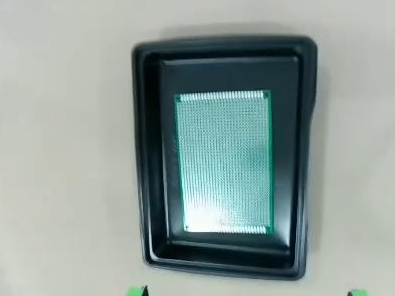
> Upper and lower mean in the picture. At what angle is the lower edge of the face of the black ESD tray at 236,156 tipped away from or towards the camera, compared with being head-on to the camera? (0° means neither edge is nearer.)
11 degrees away from the camera
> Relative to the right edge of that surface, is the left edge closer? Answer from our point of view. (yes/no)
No
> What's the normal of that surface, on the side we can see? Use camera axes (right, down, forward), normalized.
x=-0.30, y=0.17, z=-0.94
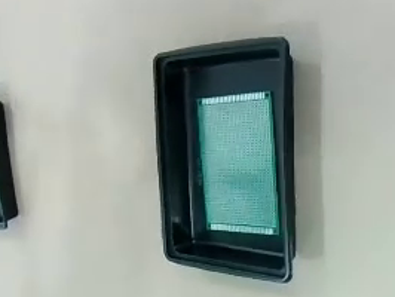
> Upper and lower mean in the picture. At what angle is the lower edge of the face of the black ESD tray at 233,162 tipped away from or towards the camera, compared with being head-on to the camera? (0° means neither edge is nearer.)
8 degrees away from the camera
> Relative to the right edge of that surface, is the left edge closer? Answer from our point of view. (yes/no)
No
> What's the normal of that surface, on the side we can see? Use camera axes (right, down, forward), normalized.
x=-0.67, y=0.10, z=-0.73
